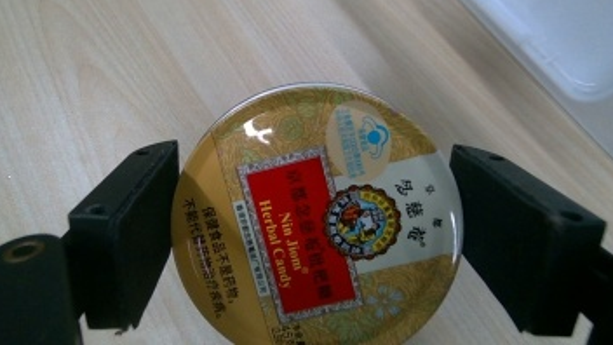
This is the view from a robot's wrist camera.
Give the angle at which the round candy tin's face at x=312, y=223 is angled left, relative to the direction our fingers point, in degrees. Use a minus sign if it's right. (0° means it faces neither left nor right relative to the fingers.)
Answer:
2
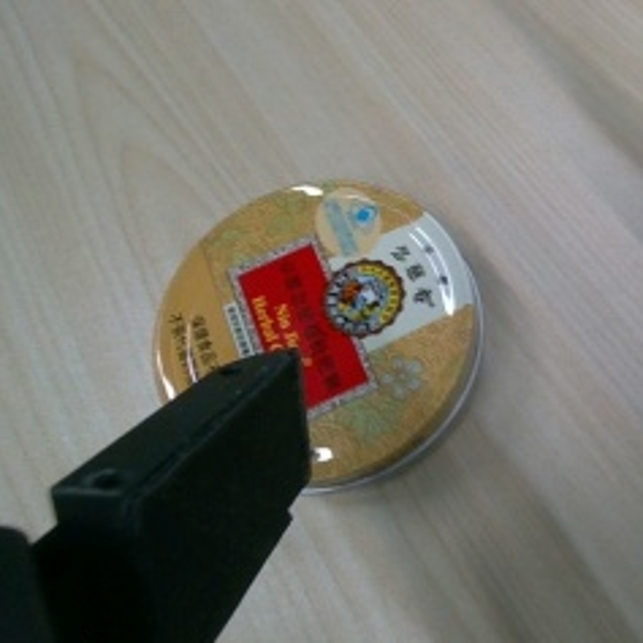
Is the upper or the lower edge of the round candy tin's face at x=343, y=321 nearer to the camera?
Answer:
Lower
